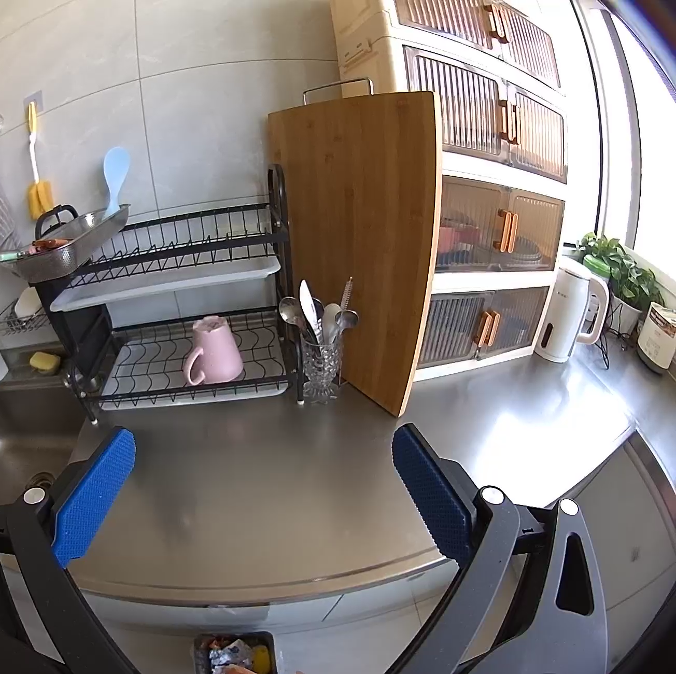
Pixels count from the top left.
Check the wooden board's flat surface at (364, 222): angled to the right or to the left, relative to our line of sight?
To the left.
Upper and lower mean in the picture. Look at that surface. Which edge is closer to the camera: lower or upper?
The upper edge.
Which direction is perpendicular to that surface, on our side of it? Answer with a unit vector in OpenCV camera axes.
(-0.72, 0.35, -0.60)
